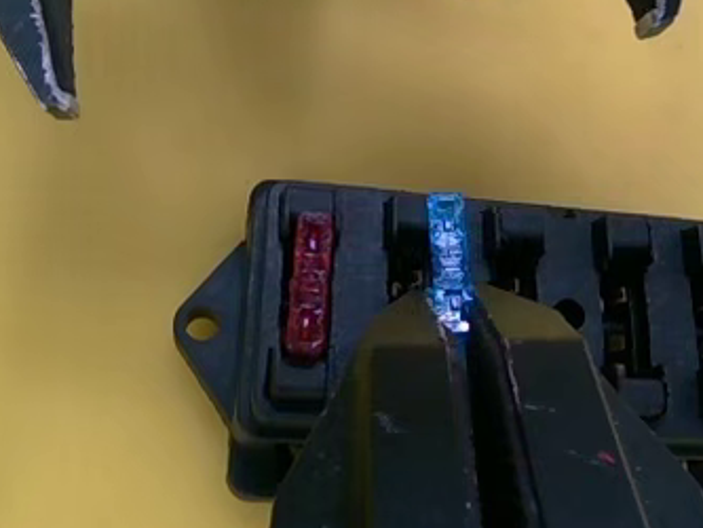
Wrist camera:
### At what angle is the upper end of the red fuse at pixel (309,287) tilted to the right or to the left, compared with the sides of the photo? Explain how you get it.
Ends: upper (315,213); lower (304,362)
Result: to the right by 4 degrees

